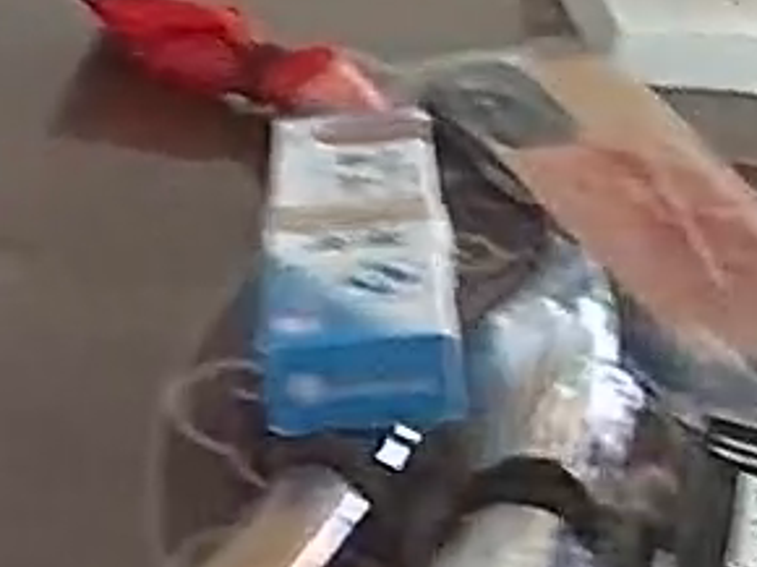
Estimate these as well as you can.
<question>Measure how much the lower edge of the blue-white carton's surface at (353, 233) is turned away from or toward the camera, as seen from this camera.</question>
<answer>toward by 67 degrees</answer>
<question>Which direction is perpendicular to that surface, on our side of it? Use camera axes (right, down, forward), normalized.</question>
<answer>[-0.09, -0.91, -0.42]</answer>
